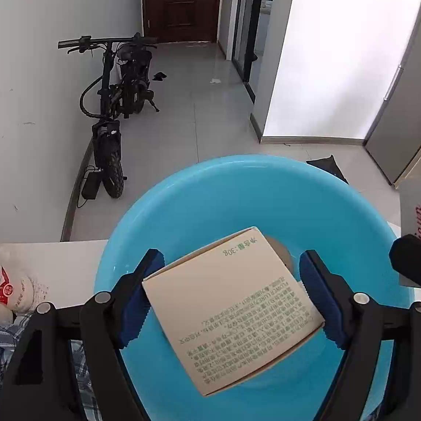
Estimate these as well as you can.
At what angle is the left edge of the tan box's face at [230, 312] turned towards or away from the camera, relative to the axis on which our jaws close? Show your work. Normal (right, down, forward): [-0.02, -0.54, -0.84]
Line between the fingertips: [1.00, 0.01, -0.08]
Result: towards by 2 degrees
